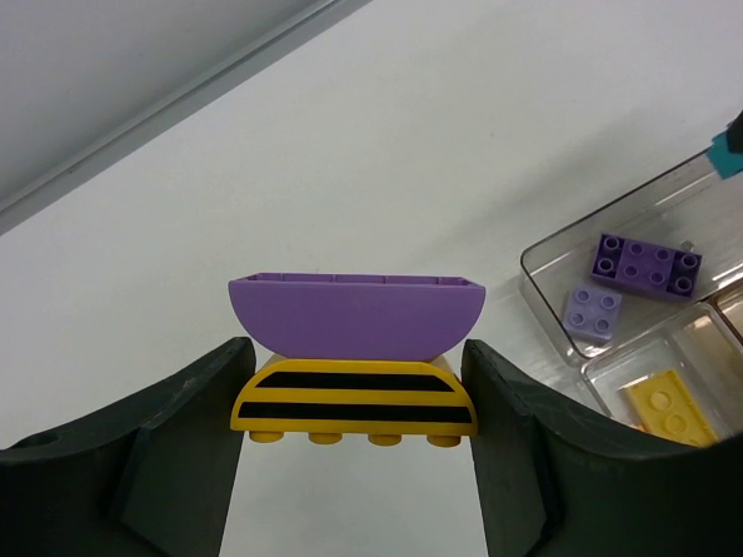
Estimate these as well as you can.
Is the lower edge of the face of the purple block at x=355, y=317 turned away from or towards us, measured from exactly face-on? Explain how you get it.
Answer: Normal (right, down, forward): (-0.01, 0.18, -0.98)
Result: away
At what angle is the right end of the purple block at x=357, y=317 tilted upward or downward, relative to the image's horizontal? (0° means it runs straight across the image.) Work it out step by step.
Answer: Ends: right x=484, y=316; left x=228, y=318
Result: 0°
